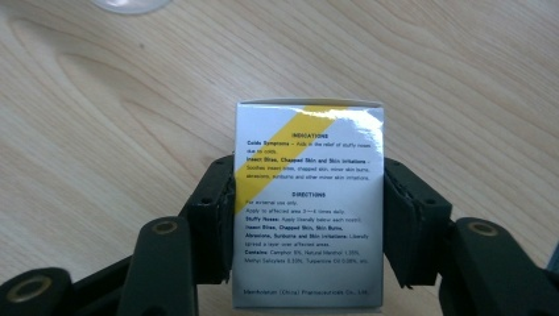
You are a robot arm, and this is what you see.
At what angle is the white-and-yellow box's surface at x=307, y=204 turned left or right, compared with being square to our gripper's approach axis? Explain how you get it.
Normal (right, down, forward): x=0.01, y=-0.06, z=-1.00
Fingers: x=-0.01, y=-0.31, z=0.95
Result: 0 deg
